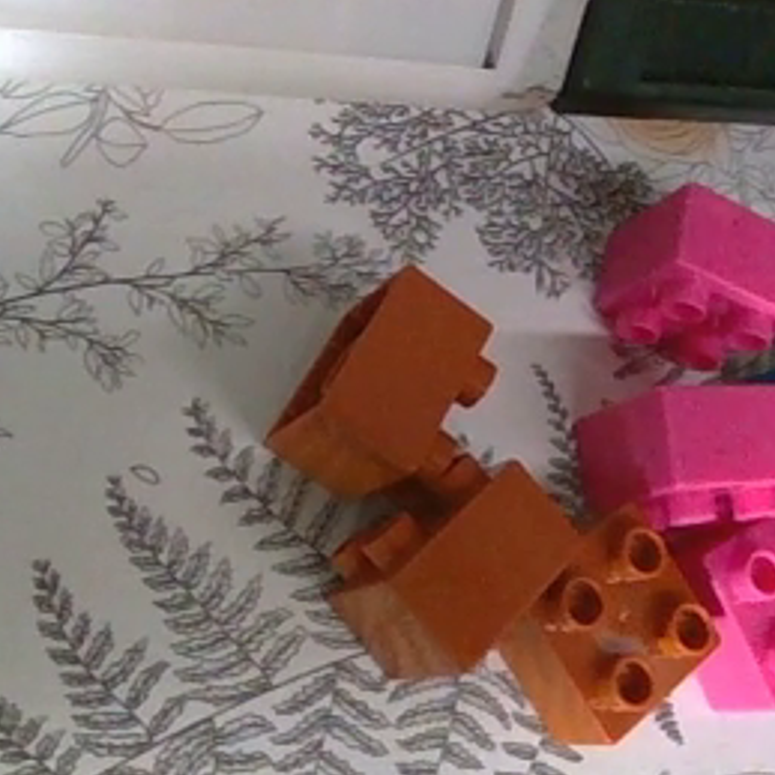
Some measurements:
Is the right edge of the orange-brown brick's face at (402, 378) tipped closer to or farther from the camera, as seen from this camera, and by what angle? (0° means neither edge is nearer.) Farther by 23 degrees.
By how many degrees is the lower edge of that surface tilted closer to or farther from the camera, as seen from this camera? Closer by 15 degrees.
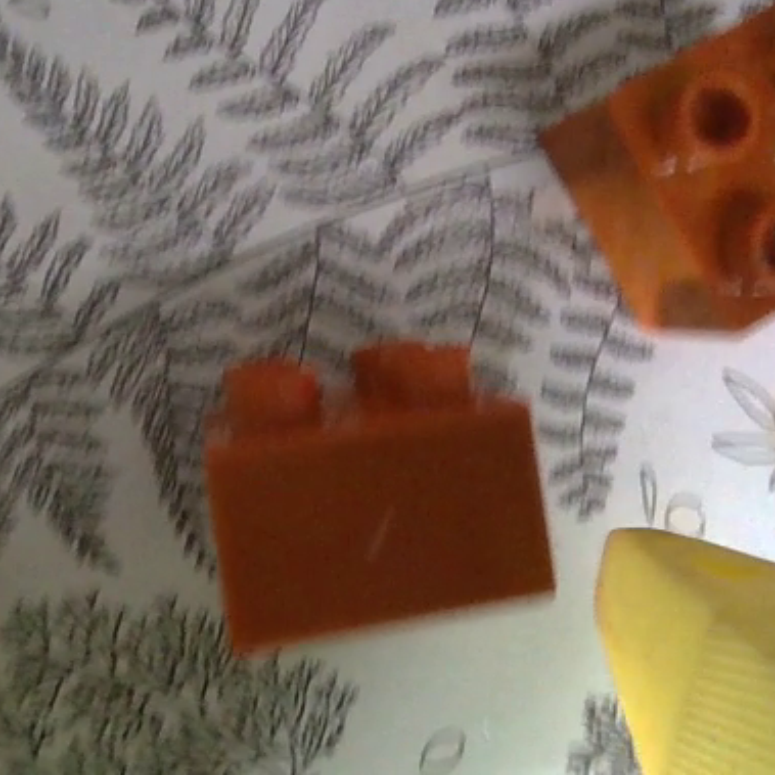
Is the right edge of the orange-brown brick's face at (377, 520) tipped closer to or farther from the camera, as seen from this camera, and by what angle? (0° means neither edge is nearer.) Farther by 13 degrees.
